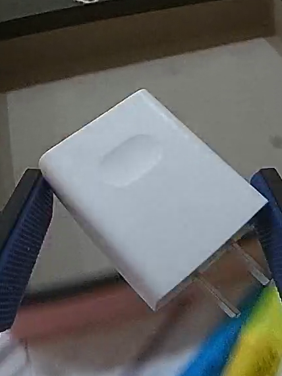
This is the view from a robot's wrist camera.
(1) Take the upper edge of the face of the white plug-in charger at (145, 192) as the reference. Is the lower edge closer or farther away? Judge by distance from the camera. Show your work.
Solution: Normal (right, down, forward): [-0.01, -0.44, -0.90]
Result: Closer.
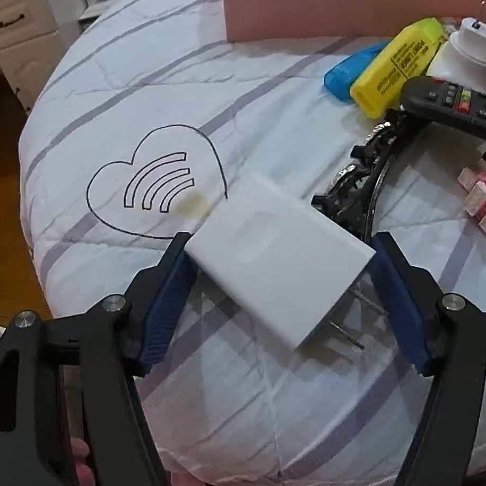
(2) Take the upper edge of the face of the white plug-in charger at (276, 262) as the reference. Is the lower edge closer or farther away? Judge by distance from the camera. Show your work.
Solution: Normal (right, down, forward): [-0.22, -0.25, -0.94]
Result: Closer.
